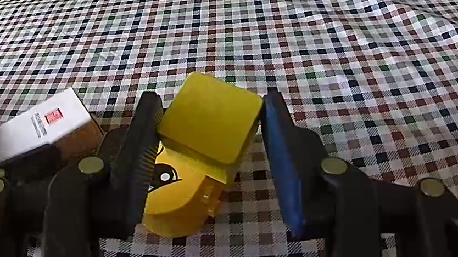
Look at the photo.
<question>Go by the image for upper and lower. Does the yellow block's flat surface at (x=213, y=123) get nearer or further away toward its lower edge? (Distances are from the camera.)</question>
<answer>nearer</answer>
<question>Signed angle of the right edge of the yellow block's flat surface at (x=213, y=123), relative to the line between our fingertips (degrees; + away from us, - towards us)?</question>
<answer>-1</answer>
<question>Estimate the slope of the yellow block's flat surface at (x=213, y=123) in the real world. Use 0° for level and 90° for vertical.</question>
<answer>22 deg</answer>
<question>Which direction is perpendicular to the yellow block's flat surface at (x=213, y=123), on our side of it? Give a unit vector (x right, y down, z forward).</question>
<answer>[0.04, -0.29, -0.96]</answer>
